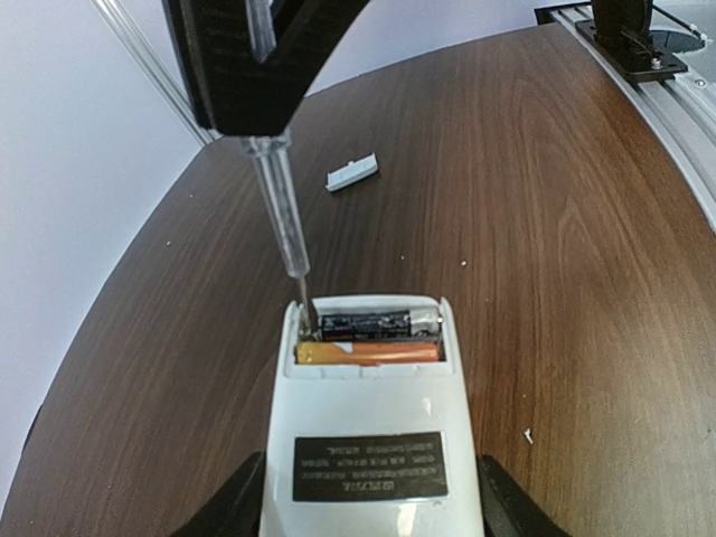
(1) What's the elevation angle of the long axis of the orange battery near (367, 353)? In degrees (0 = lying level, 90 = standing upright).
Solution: 22 degrees
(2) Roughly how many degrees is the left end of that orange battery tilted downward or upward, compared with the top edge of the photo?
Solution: 1 degree down
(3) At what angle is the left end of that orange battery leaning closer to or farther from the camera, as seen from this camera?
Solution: 3 degrees farther
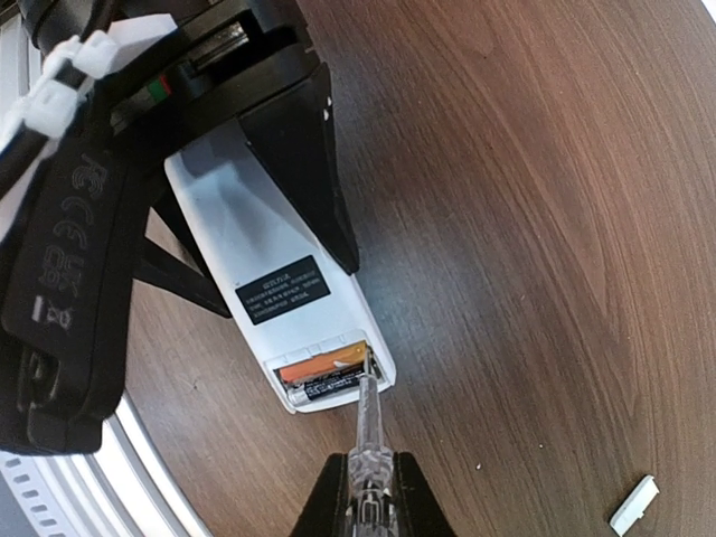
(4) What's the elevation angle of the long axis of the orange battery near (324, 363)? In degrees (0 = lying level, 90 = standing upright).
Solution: 18 degrees
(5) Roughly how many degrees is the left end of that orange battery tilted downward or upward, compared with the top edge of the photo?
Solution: 17 degrees down
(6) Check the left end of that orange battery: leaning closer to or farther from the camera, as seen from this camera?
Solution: Farther
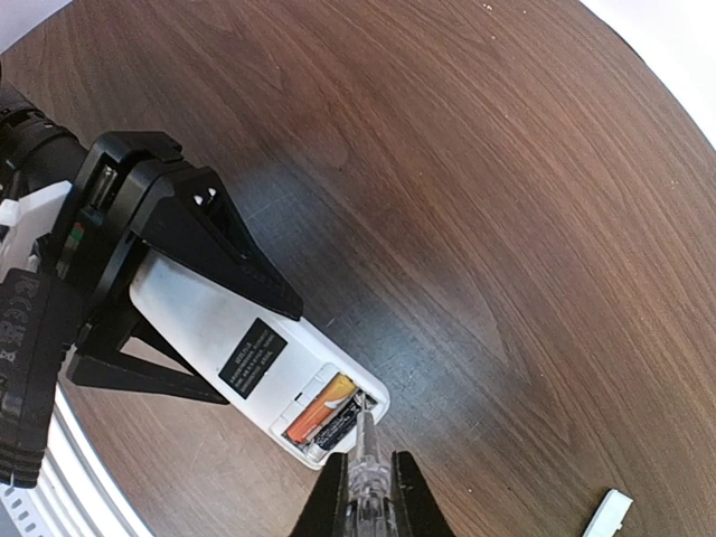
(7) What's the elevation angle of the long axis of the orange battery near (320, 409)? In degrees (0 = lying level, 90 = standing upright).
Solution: 21 degrees
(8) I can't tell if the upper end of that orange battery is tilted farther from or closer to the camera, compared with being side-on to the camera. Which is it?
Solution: Closer
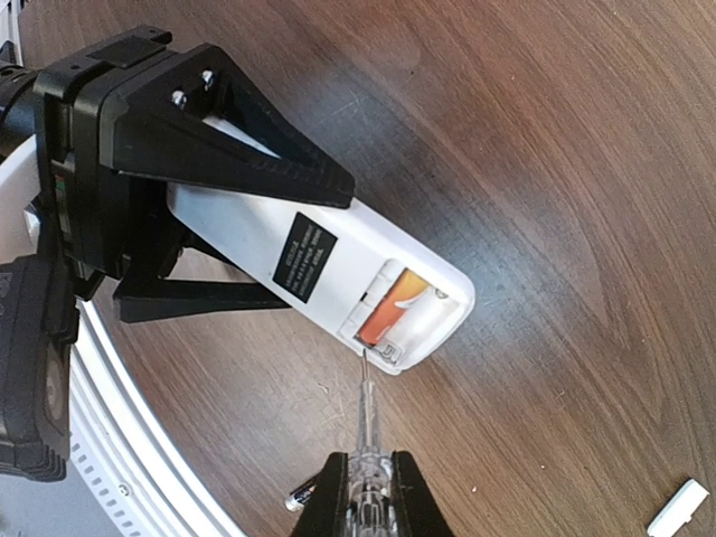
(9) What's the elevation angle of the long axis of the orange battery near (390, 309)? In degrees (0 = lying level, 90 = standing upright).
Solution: 34 degrees
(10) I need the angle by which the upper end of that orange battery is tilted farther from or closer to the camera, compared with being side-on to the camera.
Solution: 42 degrees closer
